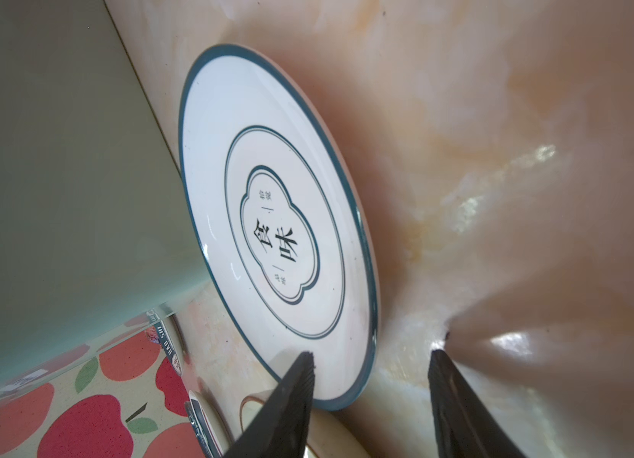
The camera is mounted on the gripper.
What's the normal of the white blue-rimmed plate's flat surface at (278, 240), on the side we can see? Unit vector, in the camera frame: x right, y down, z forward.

(-0.75, 0.30, -0.58)

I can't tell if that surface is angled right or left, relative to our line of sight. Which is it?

left

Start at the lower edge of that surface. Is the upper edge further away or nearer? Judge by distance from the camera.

nearer

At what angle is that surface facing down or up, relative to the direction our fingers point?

6° up

